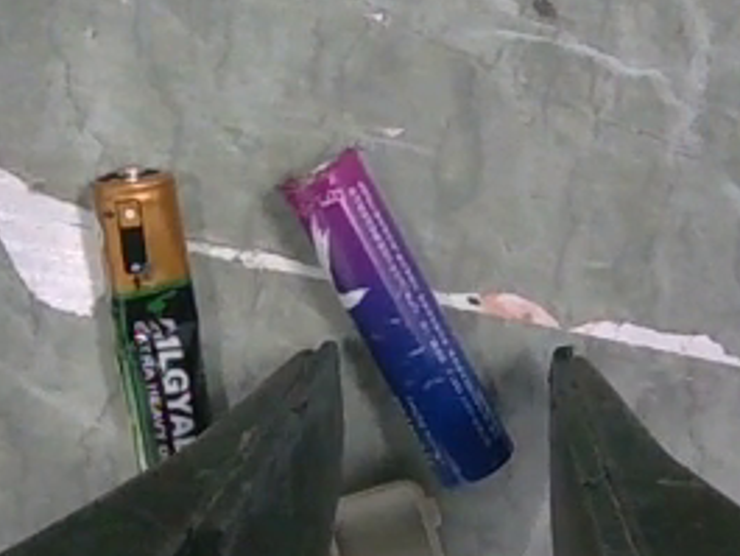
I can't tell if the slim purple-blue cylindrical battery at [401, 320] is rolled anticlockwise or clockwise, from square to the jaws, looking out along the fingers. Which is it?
Anticlockwise.
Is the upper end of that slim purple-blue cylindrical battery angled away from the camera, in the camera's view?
No.
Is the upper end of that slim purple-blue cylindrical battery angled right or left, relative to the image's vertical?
Left.
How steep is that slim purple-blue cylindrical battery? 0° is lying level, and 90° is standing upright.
1°.
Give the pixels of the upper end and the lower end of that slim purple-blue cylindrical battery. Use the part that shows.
[320, 163] and [483, 478]
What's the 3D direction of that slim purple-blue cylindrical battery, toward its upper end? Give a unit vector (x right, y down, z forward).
(-0.46, -0.88, -0.16)
